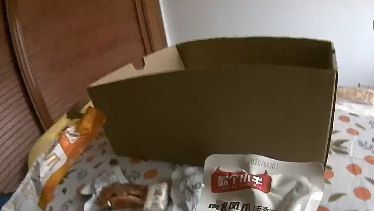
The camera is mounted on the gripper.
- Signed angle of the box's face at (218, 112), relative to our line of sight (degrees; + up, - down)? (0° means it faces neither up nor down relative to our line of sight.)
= -31
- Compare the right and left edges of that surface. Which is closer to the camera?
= right
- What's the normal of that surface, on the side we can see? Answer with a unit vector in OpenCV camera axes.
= [-0.48, 0.45, -0.75]
